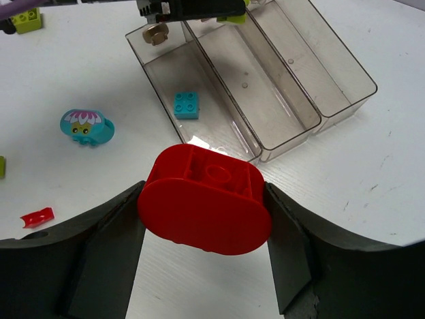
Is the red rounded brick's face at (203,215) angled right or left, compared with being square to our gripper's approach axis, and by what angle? left by 4 degrees
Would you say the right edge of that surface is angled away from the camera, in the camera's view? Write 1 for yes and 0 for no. 0
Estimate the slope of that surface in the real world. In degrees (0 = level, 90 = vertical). 47 degrees
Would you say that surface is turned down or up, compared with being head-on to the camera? down
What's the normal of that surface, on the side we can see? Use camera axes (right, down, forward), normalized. (-0.08, 0.54, -0.84)
